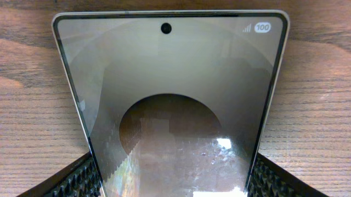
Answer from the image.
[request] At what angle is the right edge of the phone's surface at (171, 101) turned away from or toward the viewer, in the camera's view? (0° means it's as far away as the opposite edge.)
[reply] toward by 3°
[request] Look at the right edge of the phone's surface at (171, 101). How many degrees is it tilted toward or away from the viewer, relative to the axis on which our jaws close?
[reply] toward by 1°
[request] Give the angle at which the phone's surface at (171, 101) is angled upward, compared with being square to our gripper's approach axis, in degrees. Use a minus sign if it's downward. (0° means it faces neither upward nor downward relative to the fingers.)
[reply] -2
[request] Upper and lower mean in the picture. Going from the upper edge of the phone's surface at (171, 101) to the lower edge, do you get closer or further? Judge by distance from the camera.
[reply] further
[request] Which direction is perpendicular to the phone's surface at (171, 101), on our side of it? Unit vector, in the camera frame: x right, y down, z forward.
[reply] x=-0.03, y=0.47, z=-0.88
